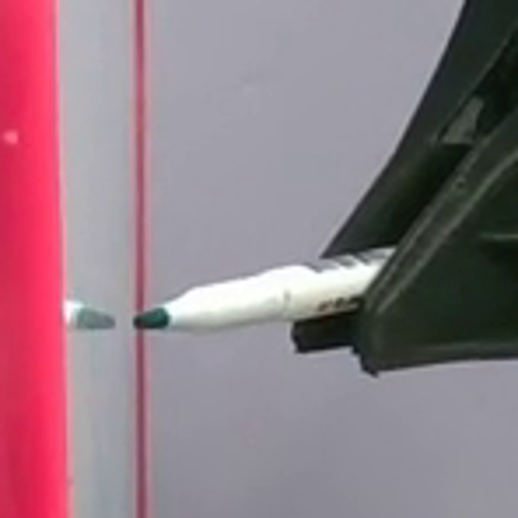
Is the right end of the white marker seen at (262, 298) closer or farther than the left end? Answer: Farther.
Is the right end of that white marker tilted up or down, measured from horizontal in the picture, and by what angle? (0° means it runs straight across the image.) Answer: Up by 11 deg.
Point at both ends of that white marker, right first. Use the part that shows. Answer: (393, 273) and (134, 323)
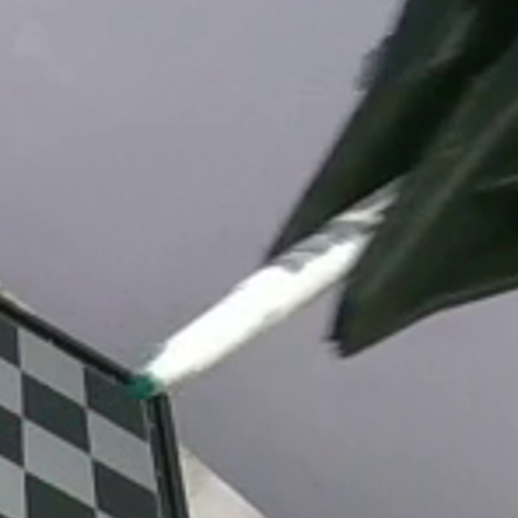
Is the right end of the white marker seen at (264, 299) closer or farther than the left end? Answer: Farther.
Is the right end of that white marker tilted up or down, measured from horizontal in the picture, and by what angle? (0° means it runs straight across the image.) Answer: Up by 35 deg.
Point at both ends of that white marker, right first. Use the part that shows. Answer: (403, 201) and (135, 391)
